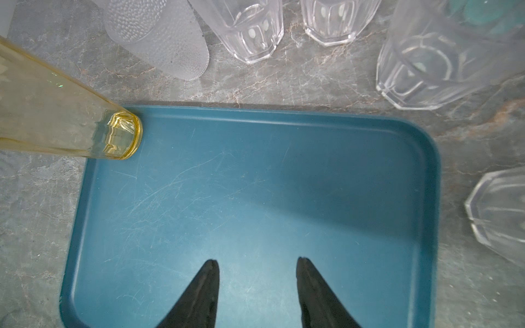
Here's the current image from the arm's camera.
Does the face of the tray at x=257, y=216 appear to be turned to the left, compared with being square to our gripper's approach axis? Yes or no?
yes
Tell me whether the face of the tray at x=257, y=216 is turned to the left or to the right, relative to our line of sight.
left
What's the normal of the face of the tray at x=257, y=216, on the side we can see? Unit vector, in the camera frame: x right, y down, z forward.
x=-0.25, y=-0.11, z=-0.96
